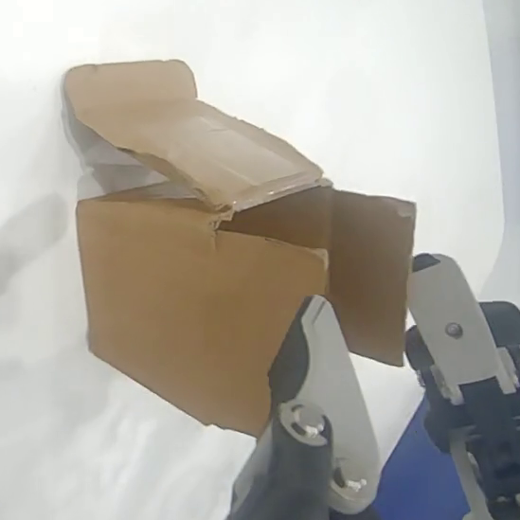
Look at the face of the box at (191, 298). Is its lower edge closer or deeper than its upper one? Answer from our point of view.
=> deeper
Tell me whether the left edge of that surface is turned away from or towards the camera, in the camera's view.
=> away from the camera
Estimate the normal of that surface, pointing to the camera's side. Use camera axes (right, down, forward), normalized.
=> [-0.48, 0.30, -0.82]
